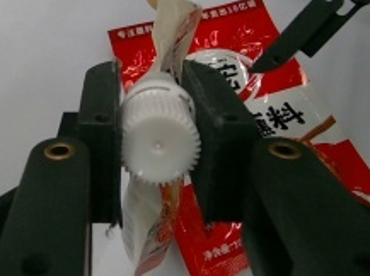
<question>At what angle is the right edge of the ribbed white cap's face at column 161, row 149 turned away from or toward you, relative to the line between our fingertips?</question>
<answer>toward me by 2°</answer>
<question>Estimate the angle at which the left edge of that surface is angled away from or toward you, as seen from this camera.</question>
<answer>toward me by 5°</answer>
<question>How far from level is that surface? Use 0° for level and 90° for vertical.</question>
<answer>45°</answer>
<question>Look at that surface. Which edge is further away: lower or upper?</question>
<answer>the lower edge</answer>
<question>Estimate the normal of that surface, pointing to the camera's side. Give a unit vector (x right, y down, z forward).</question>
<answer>[0.15, 0.36, -0.92]</answer>
